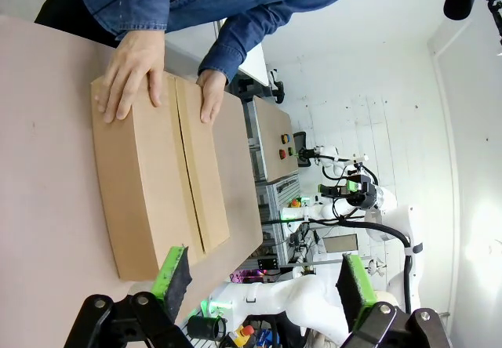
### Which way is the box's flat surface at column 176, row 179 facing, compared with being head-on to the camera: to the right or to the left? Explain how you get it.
Normal (right, down, forward): (0.92, -0.15, -0.37)
Result: To the right

